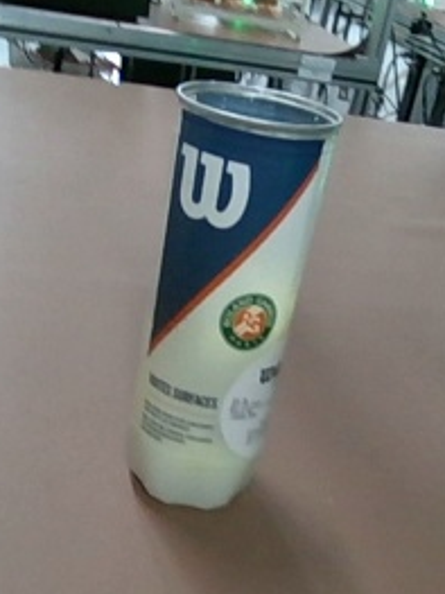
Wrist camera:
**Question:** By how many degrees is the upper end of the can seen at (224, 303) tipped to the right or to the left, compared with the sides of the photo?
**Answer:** Right by 12°.

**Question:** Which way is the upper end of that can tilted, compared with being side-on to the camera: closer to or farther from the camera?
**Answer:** Closer.

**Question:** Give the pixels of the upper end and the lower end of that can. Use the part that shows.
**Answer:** (270, 88) and (180, 505)

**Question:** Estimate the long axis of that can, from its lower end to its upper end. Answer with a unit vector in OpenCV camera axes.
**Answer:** [0.19, -0.89, -0.42]

